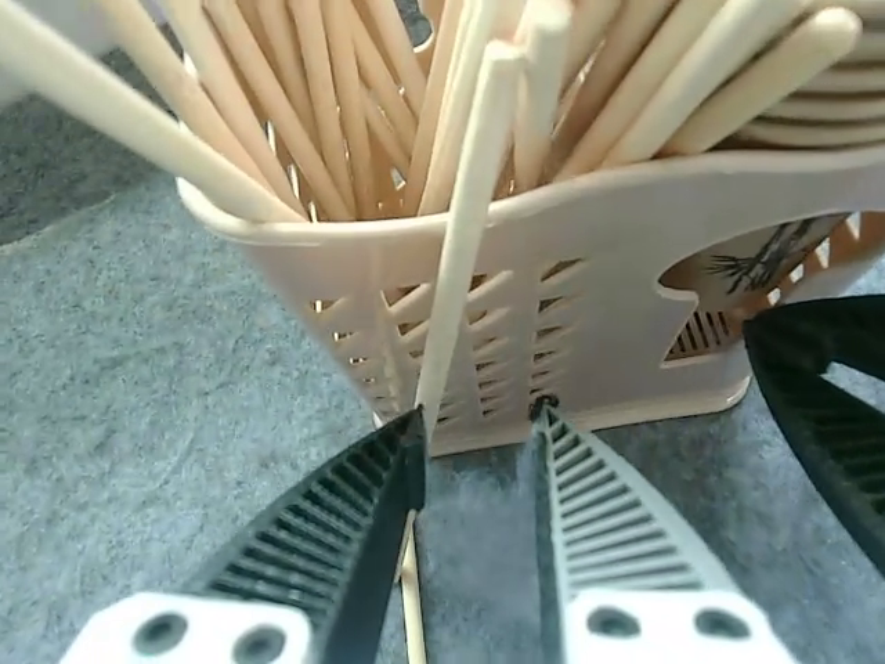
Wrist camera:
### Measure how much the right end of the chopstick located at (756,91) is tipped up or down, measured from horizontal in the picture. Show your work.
Ends: right (857,15); left (667,158)
Result: 37 degrees up

